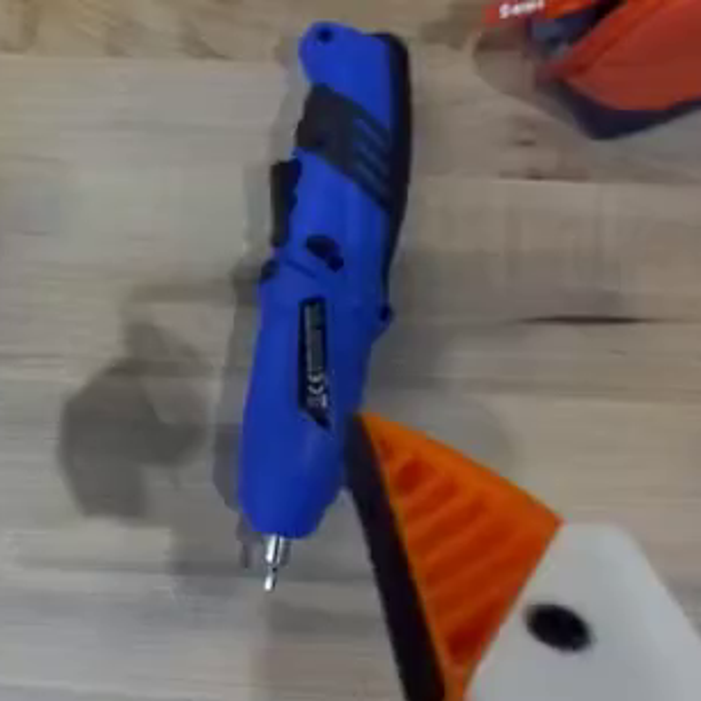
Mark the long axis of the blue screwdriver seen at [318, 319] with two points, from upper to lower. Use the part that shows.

[370, 26] and [271, 588]

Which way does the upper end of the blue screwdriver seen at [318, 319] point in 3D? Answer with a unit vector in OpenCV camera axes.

[0.16, -0.99, 0.06]

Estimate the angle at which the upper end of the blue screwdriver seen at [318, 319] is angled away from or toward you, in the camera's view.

5 degrees away

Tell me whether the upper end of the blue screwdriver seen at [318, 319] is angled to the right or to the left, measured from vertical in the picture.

Right

